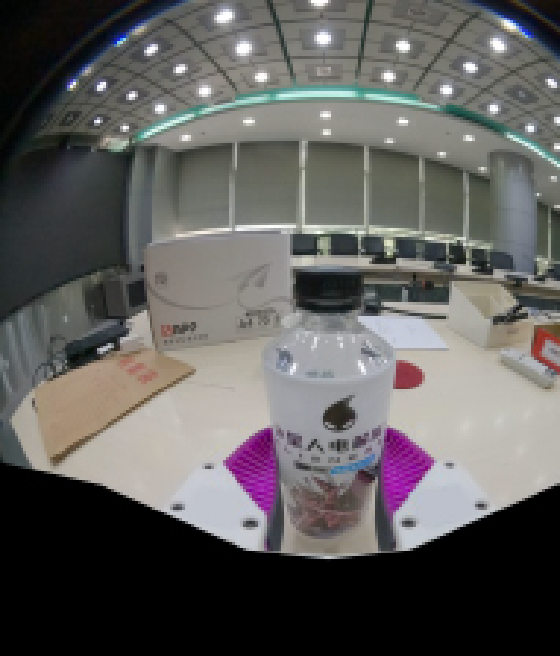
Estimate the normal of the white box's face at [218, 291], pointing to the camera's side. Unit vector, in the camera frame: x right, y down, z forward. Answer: [0.27, 0.34, -0.90]
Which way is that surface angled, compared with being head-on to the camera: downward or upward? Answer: Downward.
